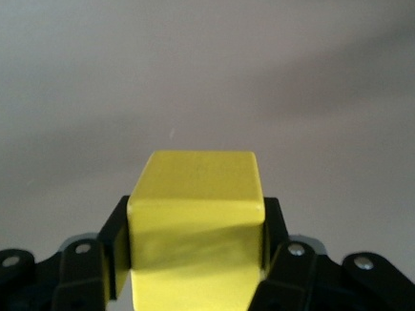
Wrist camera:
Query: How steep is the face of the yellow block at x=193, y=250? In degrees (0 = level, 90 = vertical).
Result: 10 degrees
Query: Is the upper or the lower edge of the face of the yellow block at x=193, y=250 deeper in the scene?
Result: The lower edge
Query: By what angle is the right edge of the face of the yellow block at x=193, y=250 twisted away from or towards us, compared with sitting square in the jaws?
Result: Towards us by 1 degree
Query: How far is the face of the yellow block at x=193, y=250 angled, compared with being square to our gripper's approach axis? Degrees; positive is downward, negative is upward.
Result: 2
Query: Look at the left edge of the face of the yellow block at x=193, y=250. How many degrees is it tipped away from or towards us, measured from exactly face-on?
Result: Away from us by 6 degrees
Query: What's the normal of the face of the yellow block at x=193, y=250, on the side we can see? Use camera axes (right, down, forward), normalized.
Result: [-0.06, 0.33, -0.94]
